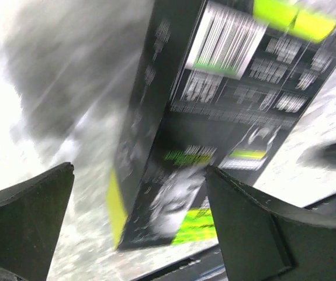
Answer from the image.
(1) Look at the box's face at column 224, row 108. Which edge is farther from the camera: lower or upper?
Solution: the lower edge
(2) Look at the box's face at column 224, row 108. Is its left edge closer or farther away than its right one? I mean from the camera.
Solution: closer
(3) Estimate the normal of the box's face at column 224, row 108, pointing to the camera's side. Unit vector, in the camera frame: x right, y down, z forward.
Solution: [0.36, 0.58, -0.73]
